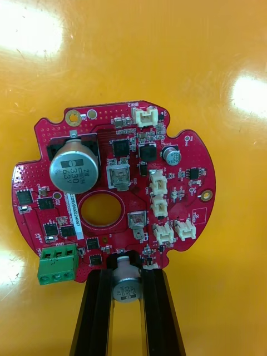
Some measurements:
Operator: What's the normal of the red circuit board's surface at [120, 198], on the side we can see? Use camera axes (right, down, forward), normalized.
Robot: x=0.15, y=0.34, z=-0.93
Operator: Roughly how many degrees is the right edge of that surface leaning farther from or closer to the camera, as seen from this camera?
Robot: 6° farther
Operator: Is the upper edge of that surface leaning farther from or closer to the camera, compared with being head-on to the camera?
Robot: closer
